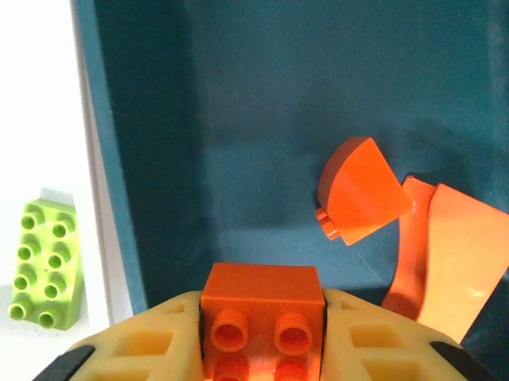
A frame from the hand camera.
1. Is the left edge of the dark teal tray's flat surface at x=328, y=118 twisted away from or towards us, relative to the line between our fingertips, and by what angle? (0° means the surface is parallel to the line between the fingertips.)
5 degrees away.
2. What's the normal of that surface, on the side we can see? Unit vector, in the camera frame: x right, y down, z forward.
x=-0.09, y=0.15, z=-0.99
